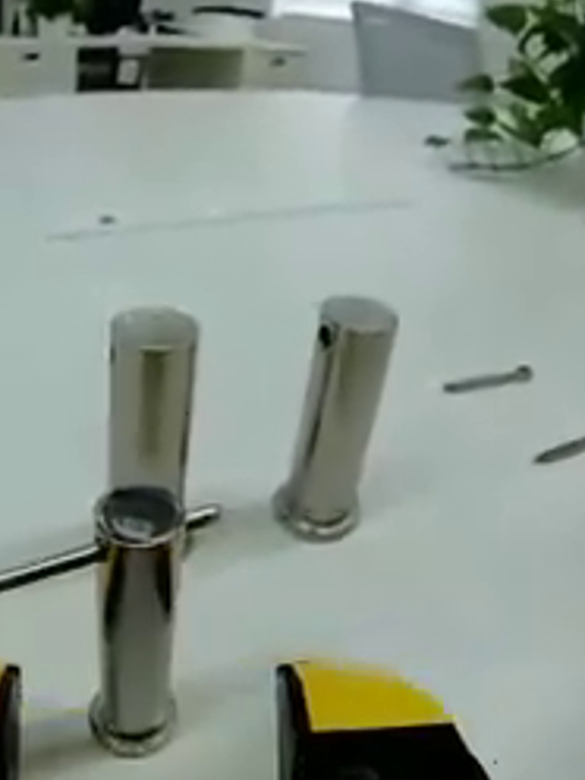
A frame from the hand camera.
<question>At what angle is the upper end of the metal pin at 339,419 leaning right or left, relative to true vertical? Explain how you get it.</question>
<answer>Ends: upper 362,297; lower 310,539
Axis, lower to upper (right, down, forward): [0.14, -0.85, -0.50]
Up: [0.16, -0.84, -0.52]
Result: 1 deg left</answer>
